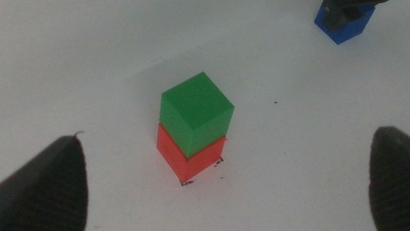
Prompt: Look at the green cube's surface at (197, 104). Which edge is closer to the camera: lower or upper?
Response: lower

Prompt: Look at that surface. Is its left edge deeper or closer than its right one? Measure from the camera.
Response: closer

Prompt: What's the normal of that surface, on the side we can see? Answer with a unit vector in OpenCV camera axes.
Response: [0.14, -0.46, -0.87]

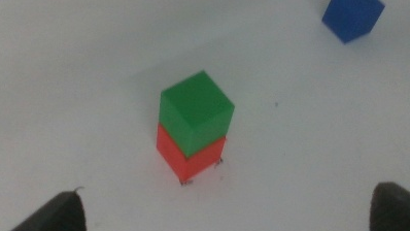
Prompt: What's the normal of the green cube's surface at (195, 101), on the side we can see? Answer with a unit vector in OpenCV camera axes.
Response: [0.13, -0.48, -0.87]

